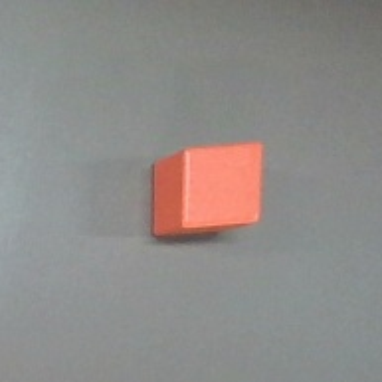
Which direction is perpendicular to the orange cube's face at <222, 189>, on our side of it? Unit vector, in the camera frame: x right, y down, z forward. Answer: x=0.38, y=-0.07, z=-0.92
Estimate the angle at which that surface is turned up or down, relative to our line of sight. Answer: up by 4°
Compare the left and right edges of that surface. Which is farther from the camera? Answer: right
